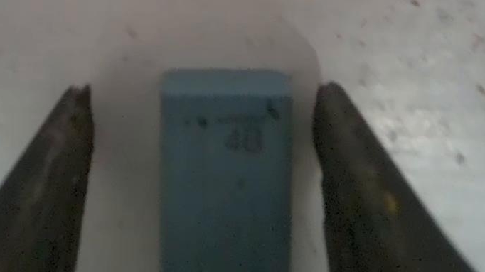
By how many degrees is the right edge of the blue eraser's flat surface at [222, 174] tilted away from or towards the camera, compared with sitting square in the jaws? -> 0°
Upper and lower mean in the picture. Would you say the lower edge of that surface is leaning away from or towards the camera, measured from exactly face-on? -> away
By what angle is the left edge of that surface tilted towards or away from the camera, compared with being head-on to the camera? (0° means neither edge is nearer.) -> towards by 2°
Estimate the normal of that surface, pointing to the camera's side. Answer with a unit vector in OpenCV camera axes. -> (0.07, 0.45, -0.89)
